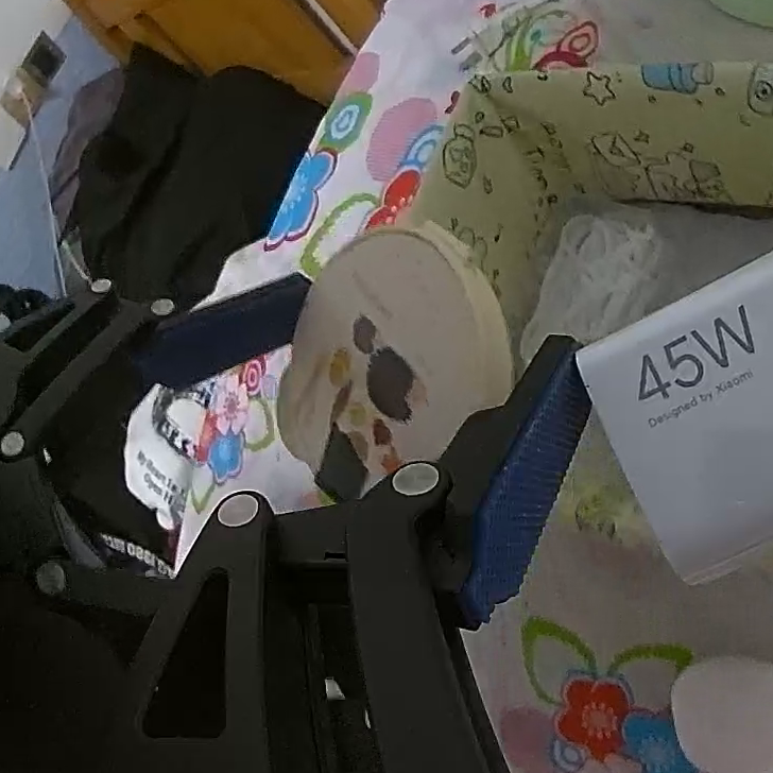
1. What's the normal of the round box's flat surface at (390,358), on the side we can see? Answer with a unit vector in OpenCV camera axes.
[-0.72, -0.09, -0.69]
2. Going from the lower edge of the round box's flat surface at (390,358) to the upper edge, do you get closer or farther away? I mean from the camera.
Farther away
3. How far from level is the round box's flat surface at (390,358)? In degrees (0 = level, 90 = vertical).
10°
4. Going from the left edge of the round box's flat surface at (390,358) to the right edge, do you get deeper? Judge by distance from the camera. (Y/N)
N
